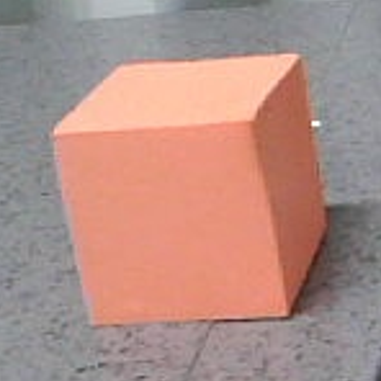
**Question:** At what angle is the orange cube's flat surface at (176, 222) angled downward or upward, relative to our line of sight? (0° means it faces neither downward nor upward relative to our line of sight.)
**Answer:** 26 degrees down

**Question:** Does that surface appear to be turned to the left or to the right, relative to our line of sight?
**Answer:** left

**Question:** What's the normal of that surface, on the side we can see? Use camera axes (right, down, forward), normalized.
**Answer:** (-0.26, 0.40, -0.88)

